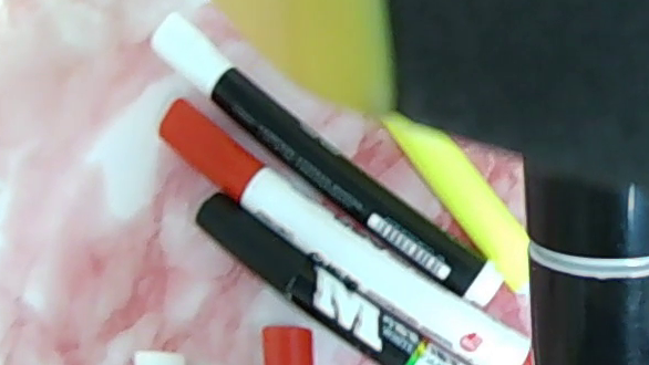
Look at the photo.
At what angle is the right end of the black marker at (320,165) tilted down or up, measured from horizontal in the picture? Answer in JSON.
{"direction": "down", "degrees": 39}
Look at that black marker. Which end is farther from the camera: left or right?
the left end
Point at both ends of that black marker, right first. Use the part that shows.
(493,296) and (161,23)
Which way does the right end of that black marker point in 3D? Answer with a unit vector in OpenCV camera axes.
(0.77, 0.60, -0.21)
